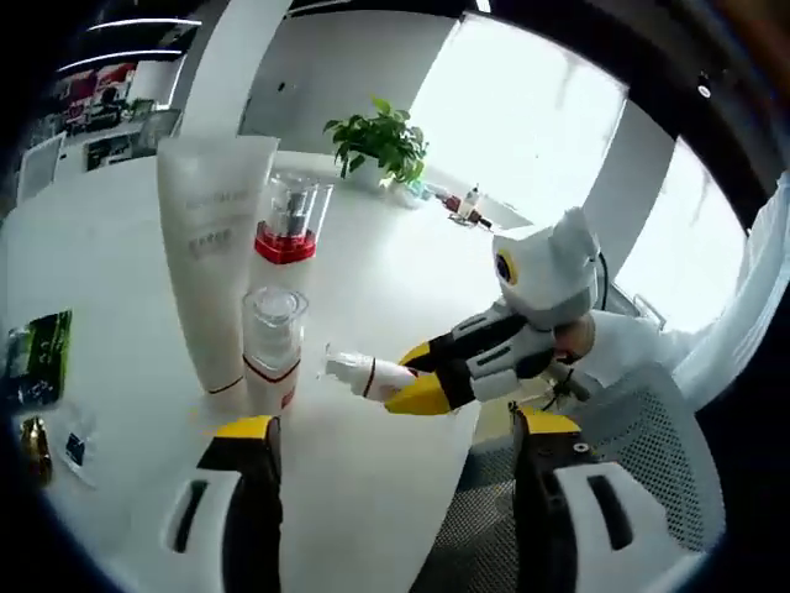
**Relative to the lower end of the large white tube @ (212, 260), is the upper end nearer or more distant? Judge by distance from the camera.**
nearer

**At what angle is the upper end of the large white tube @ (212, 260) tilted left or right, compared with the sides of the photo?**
4° right

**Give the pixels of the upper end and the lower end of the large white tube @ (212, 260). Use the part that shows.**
(238, 131) and (218, 391)

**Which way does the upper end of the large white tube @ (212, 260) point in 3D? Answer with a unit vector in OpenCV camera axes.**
(0.37, -0.84, -0.41)

